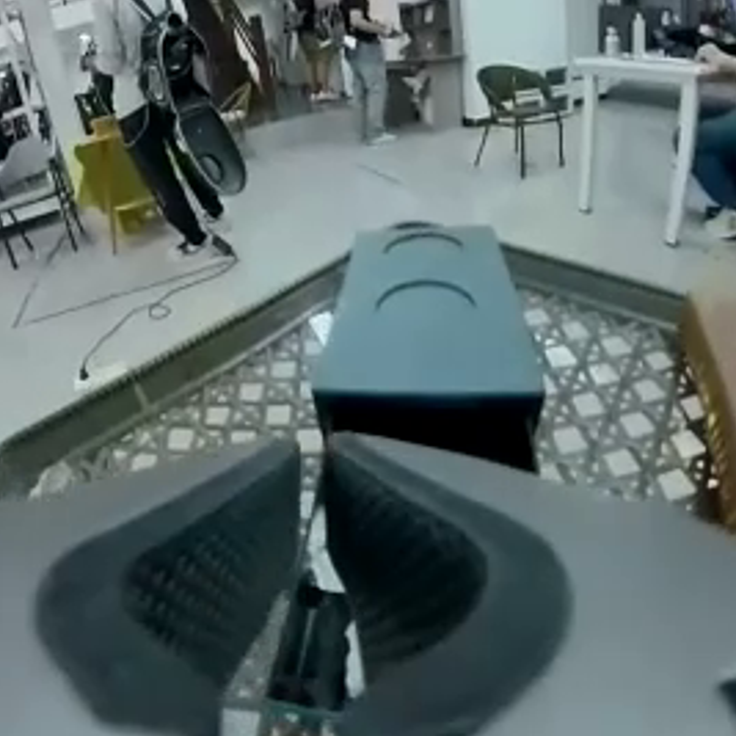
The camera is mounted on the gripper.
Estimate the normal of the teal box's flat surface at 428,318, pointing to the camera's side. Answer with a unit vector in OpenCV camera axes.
x=-0.08, y=-0.71, z=-0.70
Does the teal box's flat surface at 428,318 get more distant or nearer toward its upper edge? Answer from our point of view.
more distant
